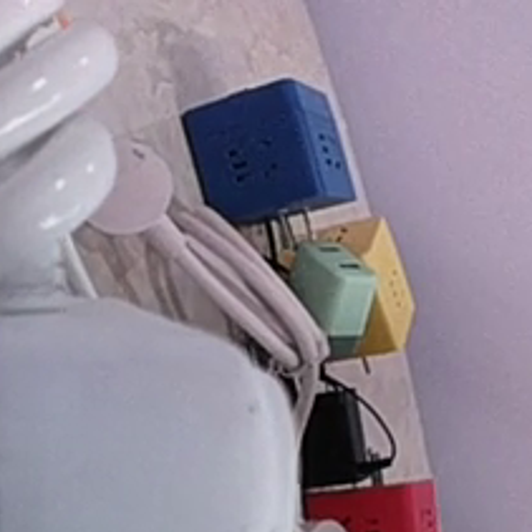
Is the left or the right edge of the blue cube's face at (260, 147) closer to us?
The right edge.
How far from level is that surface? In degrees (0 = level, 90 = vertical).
89 degrees.
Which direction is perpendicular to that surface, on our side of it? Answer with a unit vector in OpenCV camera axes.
(-0.35, 0.07, -0.93)
